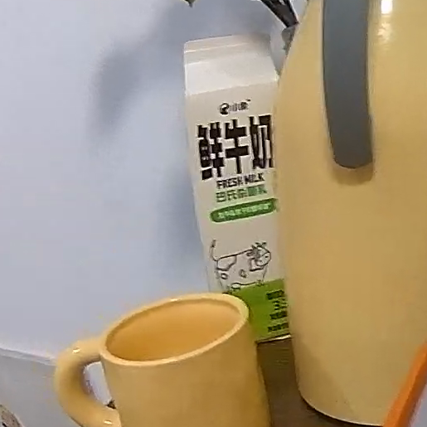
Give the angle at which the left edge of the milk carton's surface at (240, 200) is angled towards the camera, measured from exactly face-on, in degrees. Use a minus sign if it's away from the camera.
4
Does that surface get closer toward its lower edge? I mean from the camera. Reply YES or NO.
NO
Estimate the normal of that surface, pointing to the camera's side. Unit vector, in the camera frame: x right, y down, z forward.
[0.02, 0.20, -0.98]
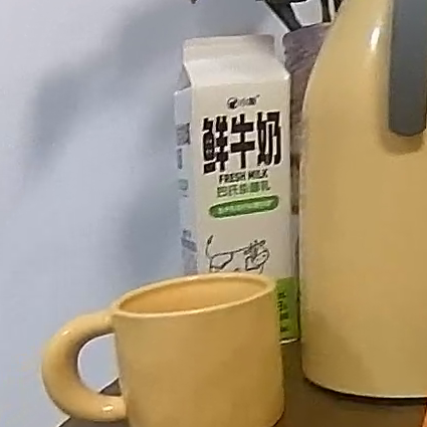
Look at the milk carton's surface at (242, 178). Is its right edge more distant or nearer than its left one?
More distant.
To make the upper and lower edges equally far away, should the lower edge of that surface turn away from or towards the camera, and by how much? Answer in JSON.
{"turn": "towards", "degrees": 2}
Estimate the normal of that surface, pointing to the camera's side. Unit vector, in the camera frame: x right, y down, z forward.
[0.19, 0.07, -0.98]
